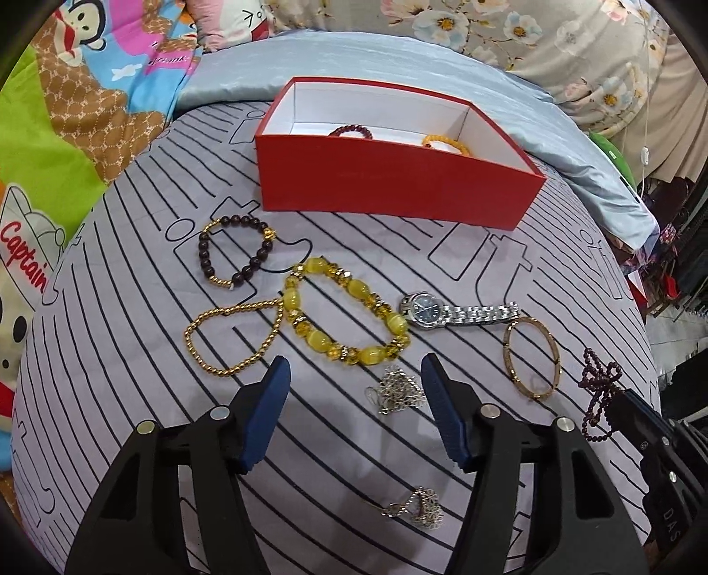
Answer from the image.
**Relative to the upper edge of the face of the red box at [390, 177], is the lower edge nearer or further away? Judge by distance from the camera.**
Further away.

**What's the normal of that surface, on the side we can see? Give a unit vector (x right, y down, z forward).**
x=0.04, y=0.86, z=-0.52

